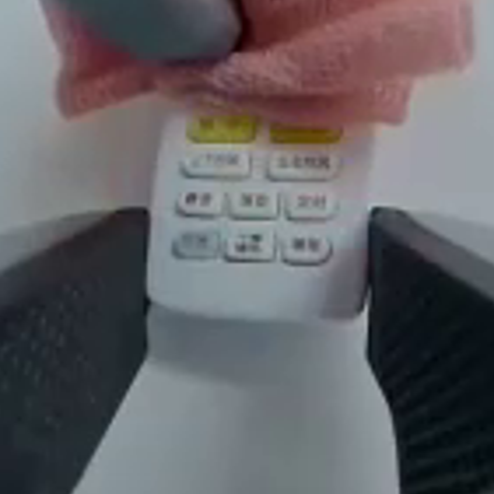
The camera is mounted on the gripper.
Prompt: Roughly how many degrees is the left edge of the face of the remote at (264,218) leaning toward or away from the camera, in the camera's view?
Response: away by 7°

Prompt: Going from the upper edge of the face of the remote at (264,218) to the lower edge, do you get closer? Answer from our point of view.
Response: yes

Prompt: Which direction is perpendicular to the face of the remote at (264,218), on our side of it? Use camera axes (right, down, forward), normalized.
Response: (-0.15, -0.24, -0.96)

